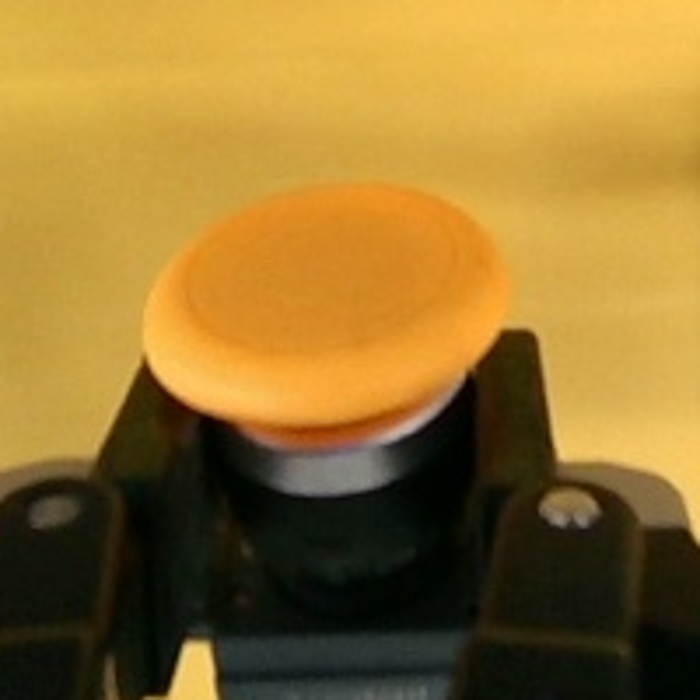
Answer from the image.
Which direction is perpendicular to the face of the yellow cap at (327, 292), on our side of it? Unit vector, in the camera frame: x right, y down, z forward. x=-0.12, y=-0.78, z=-0.62
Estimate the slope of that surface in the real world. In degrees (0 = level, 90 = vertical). 84°
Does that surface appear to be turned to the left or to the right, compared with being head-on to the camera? to the left
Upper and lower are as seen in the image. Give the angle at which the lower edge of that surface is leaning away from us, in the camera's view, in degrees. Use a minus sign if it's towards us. -54
